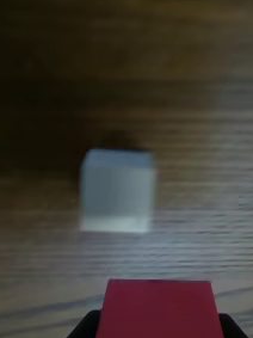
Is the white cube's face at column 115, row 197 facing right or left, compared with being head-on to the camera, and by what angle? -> 2 degrees right
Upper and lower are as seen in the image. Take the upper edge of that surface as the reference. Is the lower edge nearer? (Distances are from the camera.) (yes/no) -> no
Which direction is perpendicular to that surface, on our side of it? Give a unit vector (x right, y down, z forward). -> [0.06, 0.21, -0.98]
